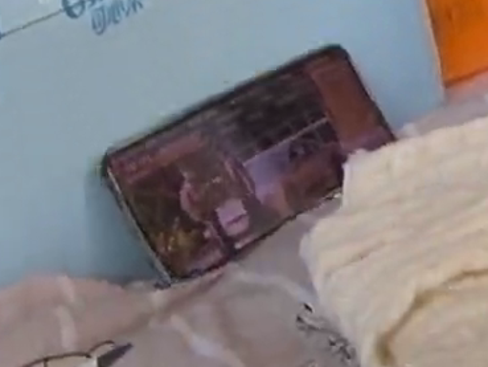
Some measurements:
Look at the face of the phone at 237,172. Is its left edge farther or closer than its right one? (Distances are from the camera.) Closer
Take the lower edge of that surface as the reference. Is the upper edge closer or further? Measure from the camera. Further
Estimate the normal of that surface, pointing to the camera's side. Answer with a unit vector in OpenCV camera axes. x=0.34, y=-0.37, z=-0.87
